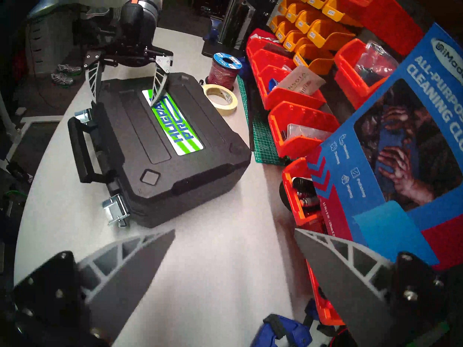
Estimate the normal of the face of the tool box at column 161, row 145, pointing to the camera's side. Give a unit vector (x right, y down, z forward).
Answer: x=0.33, y=-0.53, z=-0.78
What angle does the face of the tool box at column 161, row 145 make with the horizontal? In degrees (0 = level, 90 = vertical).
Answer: 0 deg
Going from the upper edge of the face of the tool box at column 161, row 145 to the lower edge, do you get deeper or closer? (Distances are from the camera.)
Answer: Closer
